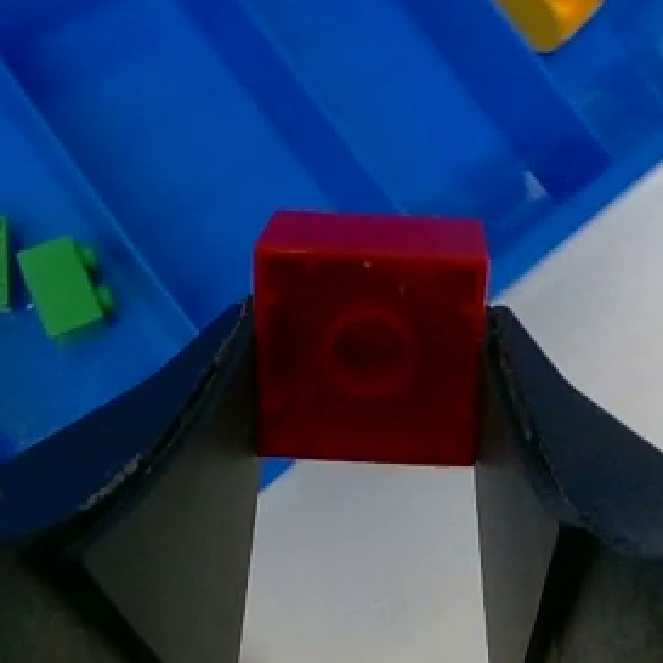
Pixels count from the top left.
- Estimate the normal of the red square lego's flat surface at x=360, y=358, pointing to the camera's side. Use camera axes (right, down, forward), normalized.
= [-0.09, 0.39, -0.92]
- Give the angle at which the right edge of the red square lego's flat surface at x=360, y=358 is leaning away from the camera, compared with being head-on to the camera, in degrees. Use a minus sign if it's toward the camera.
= -4
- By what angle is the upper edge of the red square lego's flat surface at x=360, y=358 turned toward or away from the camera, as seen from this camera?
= toward by 24 degrees
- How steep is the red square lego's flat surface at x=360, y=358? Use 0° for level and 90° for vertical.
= 36 degrees
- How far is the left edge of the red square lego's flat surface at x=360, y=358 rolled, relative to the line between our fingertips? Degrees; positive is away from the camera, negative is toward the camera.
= 0
